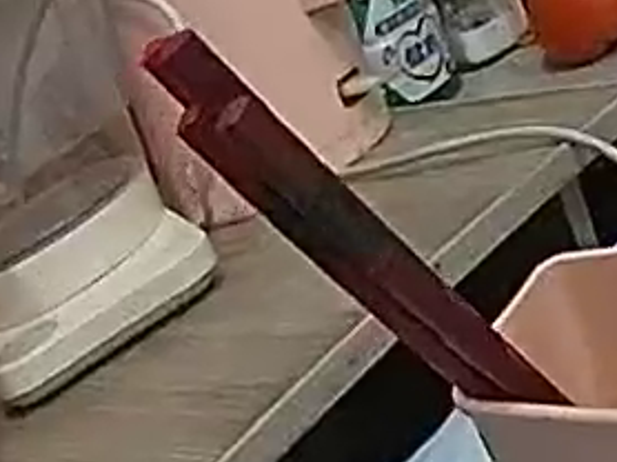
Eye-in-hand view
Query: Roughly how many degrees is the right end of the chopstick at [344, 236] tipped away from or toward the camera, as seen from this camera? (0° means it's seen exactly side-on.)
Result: 22° away from the camera
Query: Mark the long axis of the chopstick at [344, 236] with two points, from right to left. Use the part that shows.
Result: [545, 425] and [152, 43]
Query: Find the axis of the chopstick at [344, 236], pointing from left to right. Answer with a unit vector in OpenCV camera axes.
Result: (0.70, 0.63, 0.34)
